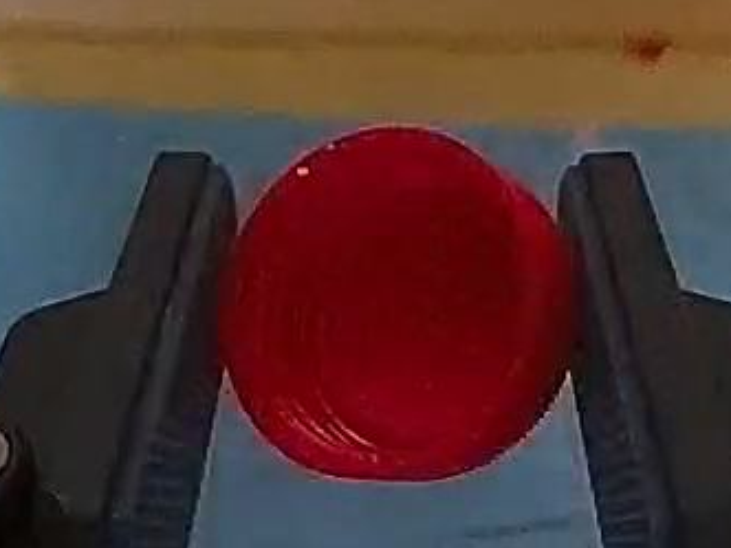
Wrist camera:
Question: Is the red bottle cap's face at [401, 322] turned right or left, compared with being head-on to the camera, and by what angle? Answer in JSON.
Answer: {"direction": "left", "degrees": 3}

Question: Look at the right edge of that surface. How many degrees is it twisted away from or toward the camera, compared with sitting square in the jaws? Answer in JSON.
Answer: {"direction": "toward", "degrees": 4}

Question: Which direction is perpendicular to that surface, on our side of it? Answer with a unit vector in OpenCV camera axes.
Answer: [-0.08, -0.02, -1.00]

